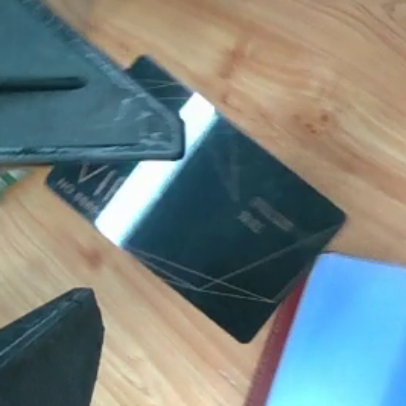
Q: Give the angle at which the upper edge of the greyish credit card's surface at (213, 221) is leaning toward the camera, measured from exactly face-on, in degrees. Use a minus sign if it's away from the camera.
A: -3
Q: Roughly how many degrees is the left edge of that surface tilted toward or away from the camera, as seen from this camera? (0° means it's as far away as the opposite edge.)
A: 7° away.
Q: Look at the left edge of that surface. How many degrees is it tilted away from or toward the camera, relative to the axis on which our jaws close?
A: 1° away.
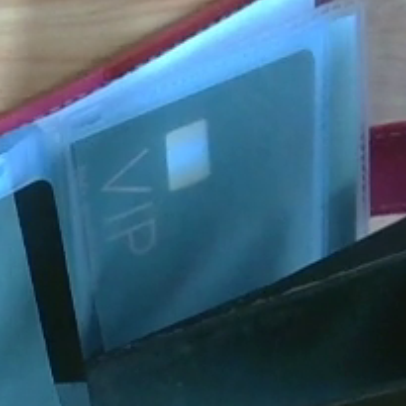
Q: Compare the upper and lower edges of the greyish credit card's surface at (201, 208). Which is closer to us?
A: Upper.
